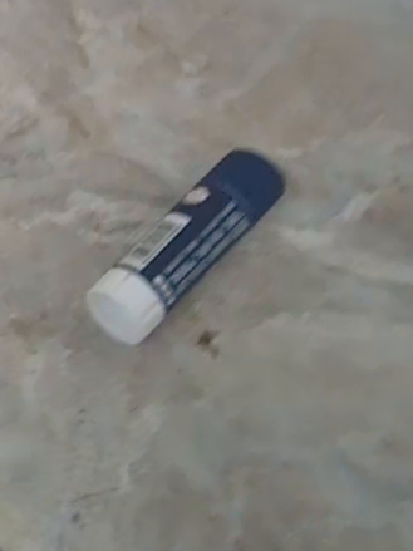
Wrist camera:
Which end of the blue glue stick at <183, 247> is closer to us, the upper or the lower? lower
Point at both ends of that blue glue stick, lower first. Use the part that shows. <102, 328> and <268, 160>
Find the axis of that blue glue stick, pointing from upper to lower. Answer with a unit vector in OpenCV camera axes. [-0.56, 0.62, -0.54]
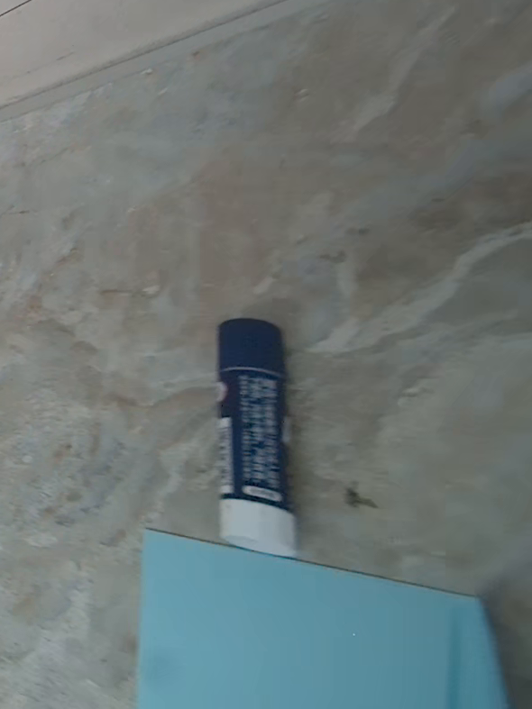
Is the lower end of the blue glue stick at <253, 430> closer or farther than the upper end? closer
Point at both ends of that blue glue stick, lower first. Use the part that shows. <258, 551> and <248, 318>
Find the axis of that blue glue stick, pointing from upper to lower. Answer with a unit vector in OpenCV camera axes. [-0.01, 0.92, -0.39]
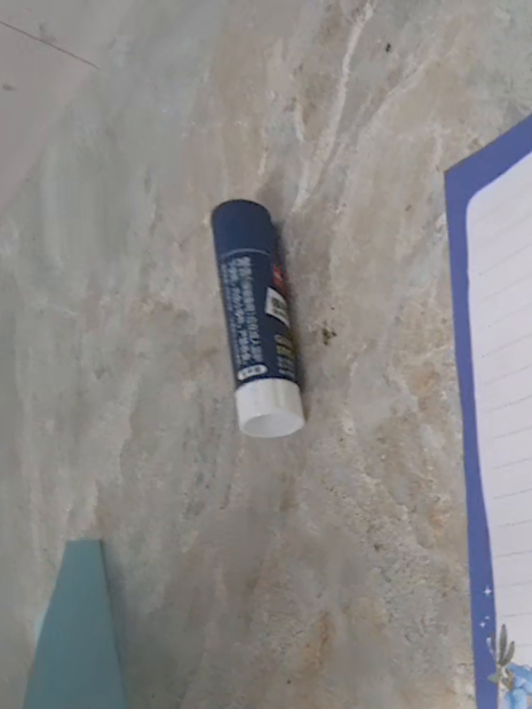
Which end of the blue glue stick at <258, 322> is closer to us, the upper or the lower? lower
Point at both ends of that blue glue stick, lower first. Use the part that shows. <273, 437> and <241, 199>
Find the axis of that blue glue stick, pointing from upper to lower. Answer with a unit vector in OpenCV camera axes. [0.09, 0.89, -0.45]
